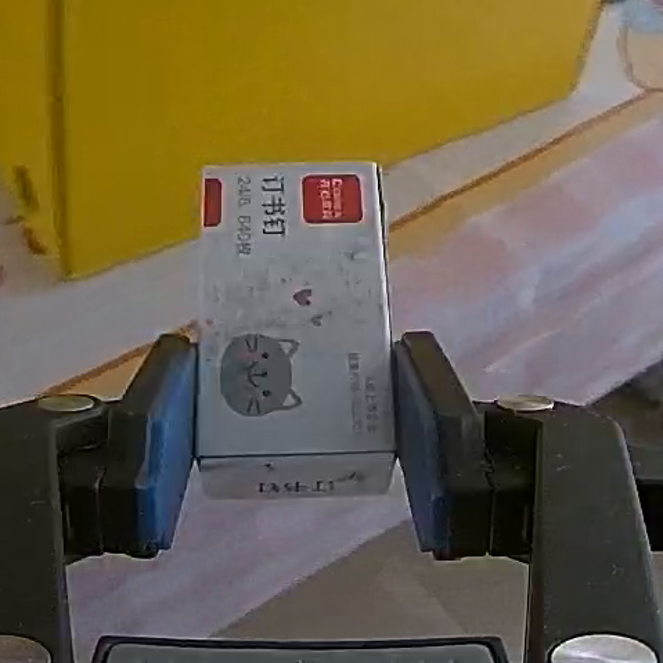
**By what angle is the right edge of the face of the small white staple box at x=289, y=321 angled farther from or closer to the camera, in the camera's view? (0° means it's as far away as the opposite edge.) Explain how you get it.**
Normal (right, down, forward): x=0.03, y=-0.45, z=-0.89
Result: 0°

